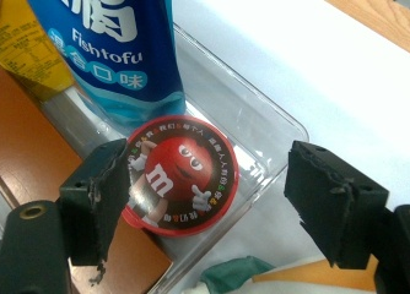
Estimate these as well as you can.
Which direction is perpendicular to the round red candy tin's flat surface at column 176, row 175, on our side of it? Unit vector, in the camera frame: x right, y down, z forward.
[0.01, -0.28, -0.96]
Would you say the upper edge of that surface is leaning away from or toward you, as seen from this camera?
Away.
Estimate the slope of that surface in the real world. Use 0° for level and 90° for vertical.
5°.
